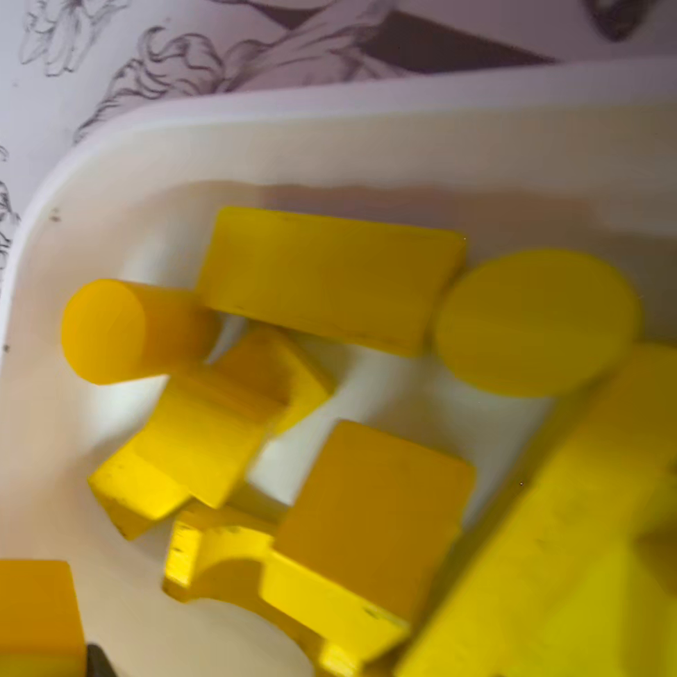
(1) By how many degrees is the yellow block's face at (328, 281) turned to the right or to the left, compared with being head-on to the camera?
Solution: 7 degrees left.
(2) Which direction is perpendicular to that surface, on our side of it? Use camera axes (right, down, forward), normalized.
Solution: [-0.11, 0.00, -0.99]
